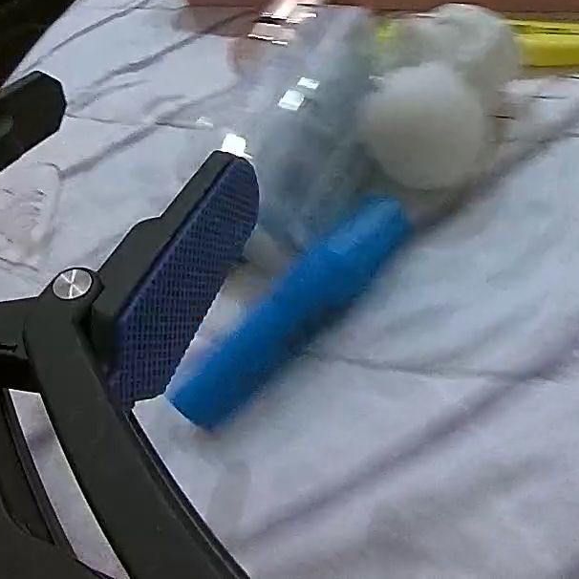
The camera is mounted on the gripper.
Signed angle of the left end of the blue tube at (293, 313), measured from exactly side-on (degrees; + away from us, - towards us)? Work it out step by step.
Ends: left (185, 417); right (401, 204)
Axis, right to left (right, down, forward): [-0.71, 0.71, -0.06]
Result: -2
